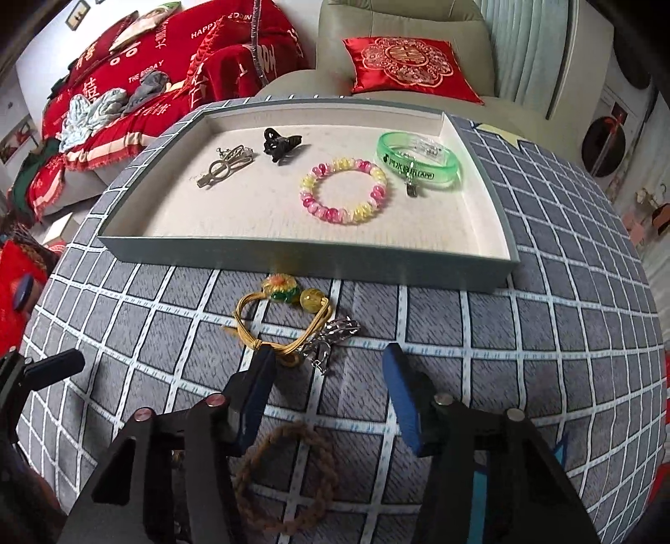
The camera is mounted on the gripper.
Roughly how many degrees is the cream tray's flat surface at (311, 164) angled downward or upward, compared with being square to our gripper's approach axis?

45 deg up

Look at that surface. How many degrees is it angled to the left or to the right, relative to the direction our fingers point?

3 deg left

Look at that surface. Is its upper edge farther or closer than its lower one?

Farther

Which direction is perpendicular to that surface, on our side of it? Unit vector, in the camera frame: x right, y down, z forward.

(-0.01, -0.54, -0.84)

